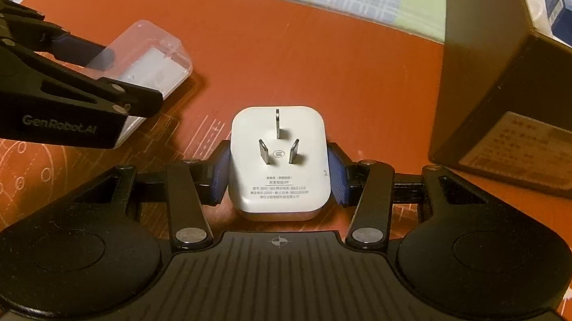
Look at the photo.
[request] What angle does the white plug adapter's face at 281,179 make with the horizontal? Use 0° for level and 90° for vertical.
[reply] 6 degrees
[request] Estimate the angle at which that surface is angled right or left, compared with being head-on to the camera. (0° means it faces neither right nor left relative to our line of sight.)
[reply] 0 degrees
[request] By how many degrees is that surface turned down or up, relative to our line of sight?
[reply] up by 20 degrees
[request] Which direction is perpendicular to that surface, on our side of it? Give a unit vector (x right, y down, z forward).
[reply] (0.01, -0.40, -0.92)
